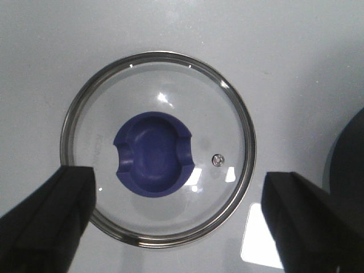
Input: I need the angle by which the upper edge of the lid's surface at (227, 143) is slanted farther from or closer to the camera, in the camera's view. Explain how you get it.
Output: Normal (right, down, forward): (0.00, 0.04, -1.00)
Result: closer by 4 degrees
